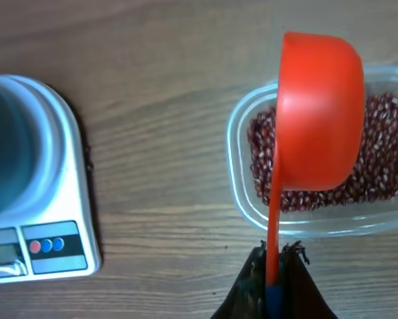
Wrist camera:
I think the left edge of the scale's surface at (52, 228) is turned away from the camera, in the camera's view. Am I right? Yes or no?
yes
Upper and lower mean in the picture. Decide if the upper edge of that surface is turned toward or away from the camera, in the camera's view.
toward the camera
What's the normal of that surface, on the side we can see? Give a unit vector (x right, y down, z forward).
x=-0.38, y=0.15, z=-0.91
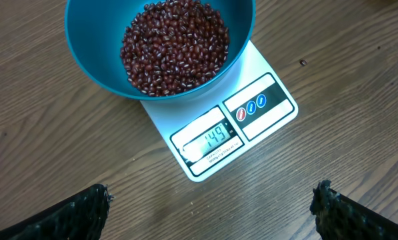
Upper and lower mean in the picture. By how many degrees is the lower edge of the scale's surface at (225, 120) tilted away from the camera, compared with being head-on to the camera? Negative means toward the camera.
-7
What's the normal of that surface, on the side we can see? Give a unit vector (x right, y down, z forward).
x=-0.05, y=-0.12, z=-0.99
